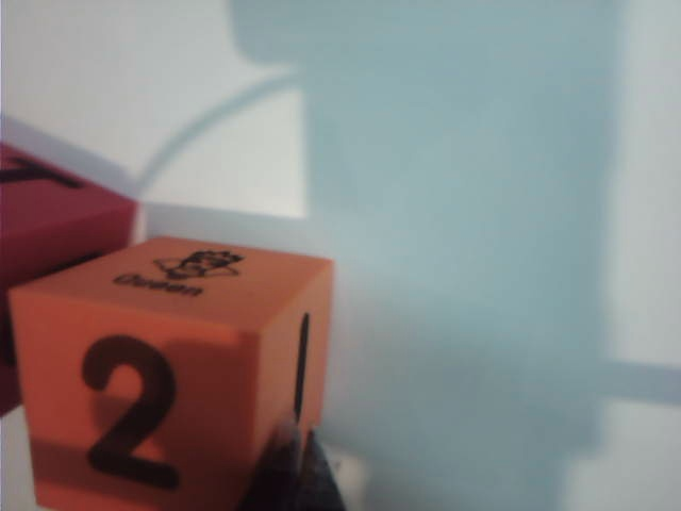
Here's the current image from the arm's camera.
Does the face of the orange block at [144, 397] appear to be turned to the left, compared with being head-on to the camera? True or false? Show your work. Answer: Normal (right, down, forward): [-0.20, 0.22, -0.95]
Result: True.
